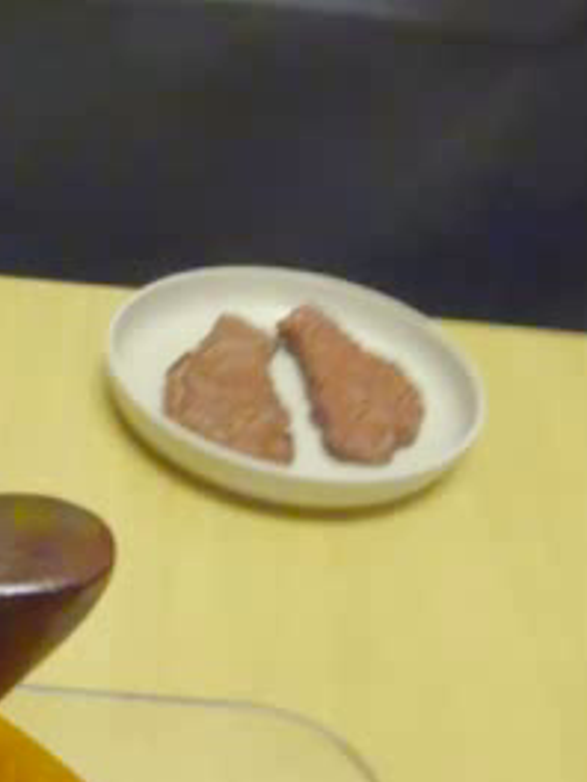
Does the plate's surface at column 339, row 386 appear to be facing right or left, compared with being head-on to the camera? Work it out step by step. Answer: Normal (right, down, forward): x=0.15, y=-0.78, z=-0.61
Result: Right.
